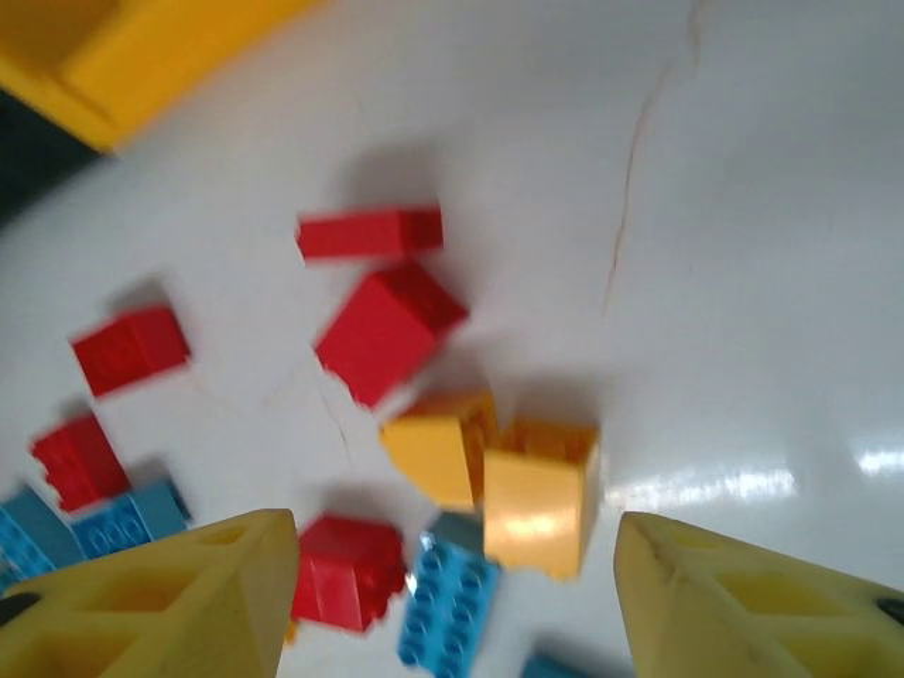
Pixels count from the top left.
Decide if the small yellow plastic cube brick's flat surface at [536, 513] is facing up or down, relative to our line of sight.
Down

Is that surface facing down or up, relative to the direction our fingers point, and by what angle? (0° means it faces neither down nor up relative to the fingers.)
Up by 12°

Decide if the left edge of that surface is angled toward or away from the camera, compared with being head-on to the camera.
Away from the camera

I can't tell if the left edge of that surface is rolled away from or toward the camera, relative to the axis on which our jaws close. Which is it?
Away from the camera

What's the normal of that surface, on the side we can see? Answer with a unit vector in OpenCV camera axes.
[-0.39, 0.23, -0.89]

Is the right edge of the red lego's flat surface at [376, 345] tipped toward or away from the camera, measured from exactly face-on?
Toward the camera

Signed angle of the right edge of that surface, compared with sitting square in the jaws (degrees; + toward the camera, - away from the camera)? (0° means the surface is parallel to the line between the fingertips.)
22

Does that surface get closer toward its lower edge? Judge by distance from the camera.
No

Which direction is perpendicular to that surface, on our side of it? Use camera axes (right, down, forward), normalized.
[-0.39, 0.23, -0.89]

